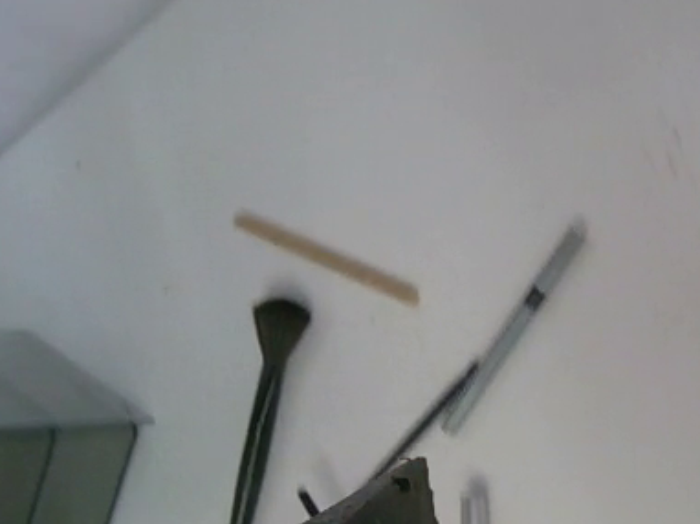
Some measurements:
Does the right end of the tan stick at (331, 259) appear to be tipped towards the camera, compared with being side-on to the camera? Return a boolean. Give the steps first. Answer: Ends: right (419, 298); left (235, 216)
Axis, left to right (right, down, forward): (0.65, 0.29, -0.71)
Result: True
